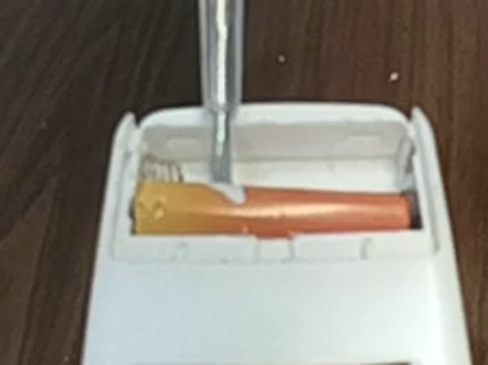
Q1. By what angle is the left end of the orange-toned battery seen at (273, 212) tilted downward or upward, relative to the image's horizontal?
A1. 1° up

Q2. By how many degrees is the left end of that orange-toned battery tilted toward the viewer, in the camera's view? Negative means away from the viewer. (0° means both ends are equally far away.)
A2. -2

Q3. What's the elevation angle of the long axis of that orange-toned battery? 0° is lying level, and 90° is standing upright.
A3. 14°

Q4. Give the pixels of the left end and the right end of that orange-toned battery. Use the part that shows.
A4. (134, 209) and (411, 212)

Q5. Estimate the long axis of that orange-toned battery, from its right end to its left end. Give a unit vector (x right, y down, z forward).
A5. x=-1.00, y=-0.01, z=0.07

